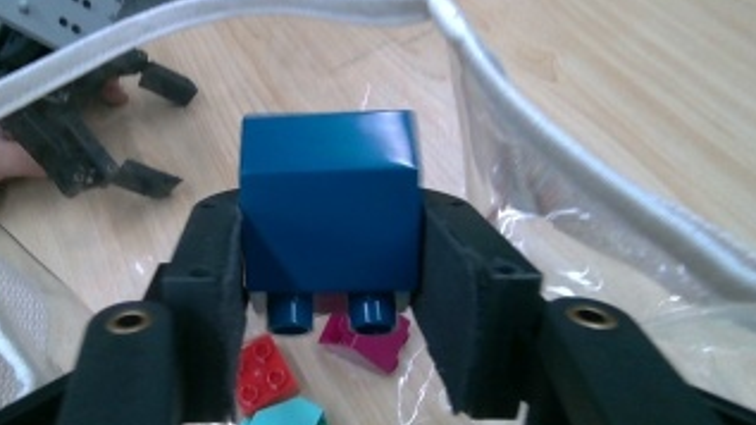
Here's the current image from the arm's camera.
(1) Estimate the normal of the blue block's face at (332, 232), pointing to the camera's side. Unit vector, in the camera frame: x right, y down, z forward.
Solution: [0.14, 0.20, -0.97]
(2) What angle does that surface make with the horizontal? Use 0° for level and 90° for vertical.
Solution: 41°
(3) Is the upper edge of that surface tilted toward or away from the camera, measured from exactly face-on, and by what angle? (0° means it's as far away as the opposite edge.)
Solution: 14° toward the camera
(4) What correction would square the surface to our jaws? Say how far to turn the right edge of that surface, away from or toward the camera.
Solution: Turn it 2° away from the camera
